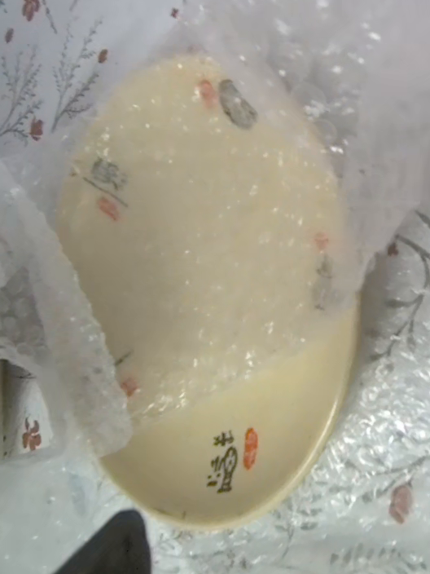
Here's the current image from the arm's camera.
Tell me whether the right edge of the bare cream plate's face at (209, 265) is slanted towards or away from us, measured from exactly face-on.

Towards us.

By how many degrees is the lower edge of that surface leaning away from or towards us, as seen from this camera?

Away from us by 2 degrees.

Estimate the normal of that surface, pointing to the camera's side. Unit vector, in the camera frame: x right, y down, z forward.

(-0.70, 0.06, -0.71)

